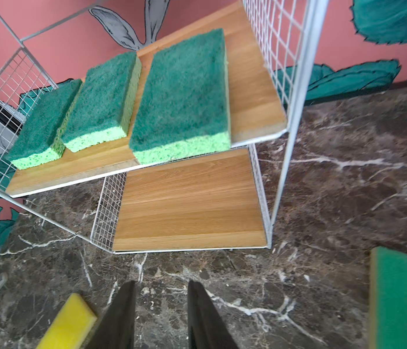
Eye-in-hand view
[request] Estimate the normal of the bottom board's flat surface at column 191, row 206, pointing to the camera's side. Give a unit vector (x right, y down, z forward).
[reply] x=-0.21, y=-0.55, z=-0.81
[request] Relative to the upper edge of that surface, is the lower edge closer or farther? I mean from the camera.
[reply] Closer
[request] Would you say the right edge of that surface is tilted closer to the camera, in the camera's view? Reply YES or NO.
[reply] YES
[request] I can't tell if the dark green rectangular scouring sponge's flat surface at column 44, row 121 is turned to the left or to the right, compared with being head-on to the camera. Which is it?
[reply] Left
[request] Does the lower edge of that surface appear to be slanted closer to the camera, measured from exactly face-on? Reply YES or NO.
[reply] YES
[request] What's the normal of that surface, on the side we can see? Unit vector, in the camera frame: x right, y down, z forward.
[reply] x=-0.21, y=-0.55, z=-0.81
